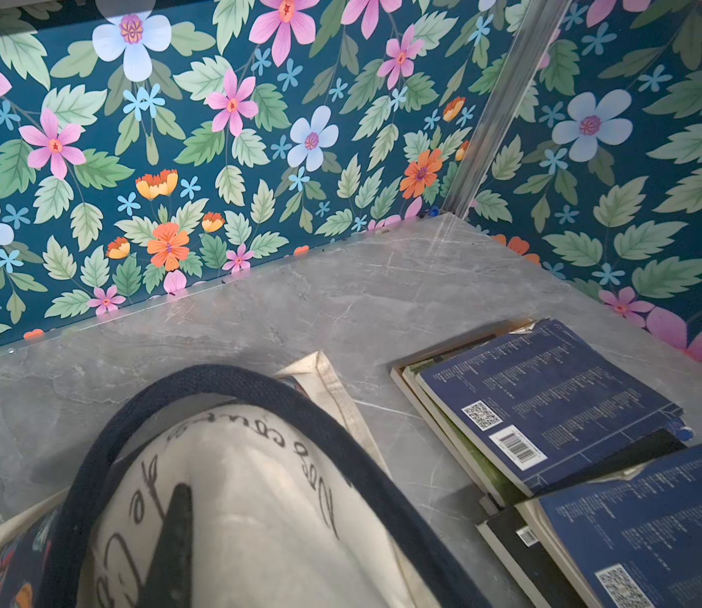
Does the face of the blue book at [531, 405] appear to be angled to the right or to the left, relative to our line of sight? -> right
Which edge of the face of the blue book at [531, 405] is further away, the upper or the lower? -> upper
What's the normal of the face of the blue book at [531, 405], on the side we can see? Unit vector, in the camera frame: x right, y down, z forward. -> [0.16, -0.72, -0.68]
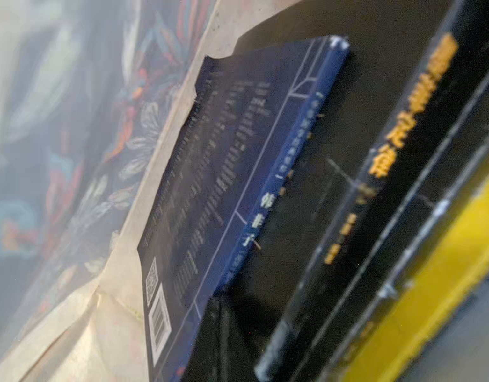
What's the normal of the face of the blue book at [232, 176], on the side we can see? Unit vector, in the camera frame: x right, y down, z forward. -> [-0.71, -0.28, -0.65]
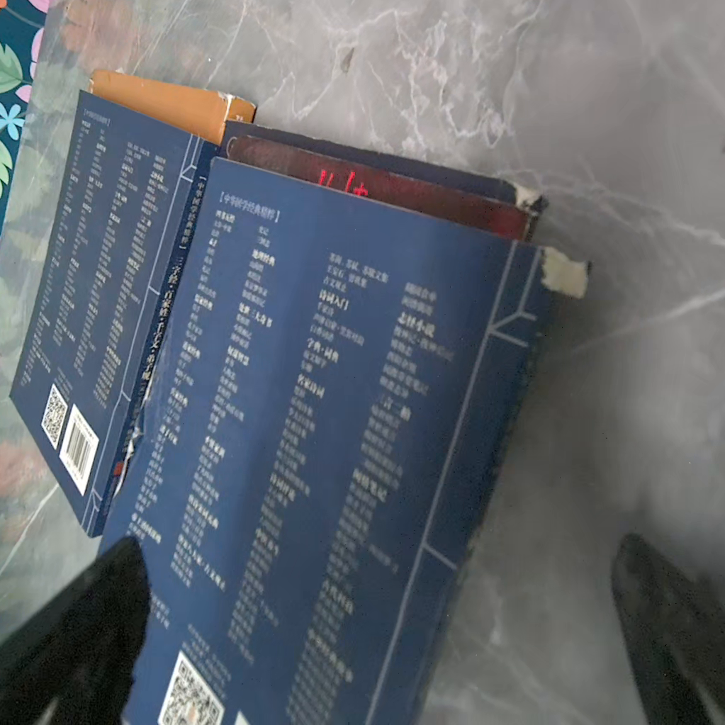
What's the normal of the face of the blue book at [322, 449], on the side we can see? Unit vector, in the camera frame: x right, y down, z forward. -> [-0.61, -0.01, -0.79]
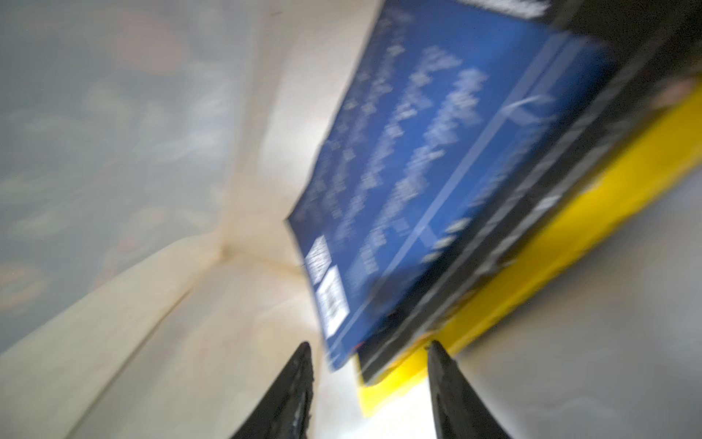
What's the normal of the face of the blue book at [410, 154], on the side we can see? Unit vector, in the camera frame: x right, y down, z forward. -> [-0.80, -0.09, -0.59]
